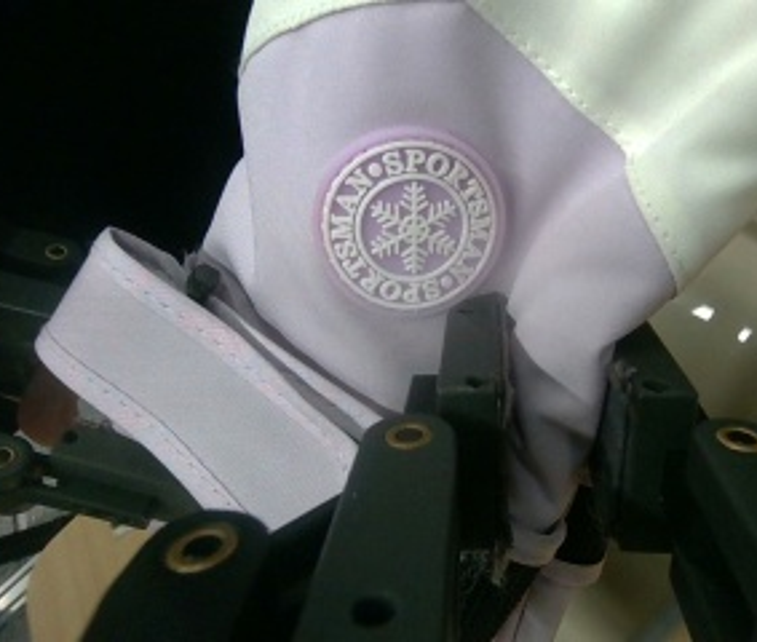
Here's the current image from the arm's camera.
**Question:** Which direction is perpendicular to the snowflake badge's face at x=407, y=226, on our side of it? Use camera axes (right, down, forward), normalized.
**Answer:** [-0.24, 0.27, -0.93]

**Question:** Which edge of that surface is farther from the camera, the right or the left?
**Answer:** left

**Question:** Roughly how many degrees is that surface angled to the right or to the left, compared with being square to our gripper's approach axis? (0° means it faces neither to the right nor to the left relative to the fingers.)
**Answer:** 4 degrees left

